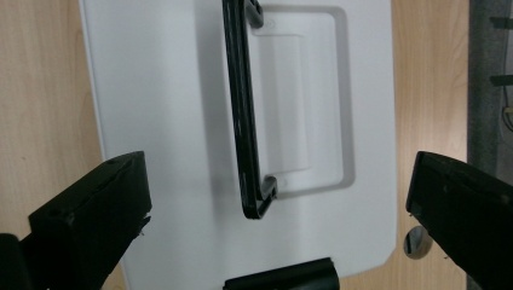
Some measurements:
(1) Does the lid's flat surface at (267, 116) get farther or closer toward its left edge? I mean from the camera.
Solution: Closer.
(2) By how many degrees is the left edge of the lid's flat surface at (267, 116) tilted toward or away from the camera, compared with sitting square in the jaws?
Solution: Toward by 14 deg.
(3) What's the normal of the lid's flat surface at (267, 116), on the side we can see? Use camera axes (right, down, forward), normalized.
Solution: (0.25, 0.08, -0.97)
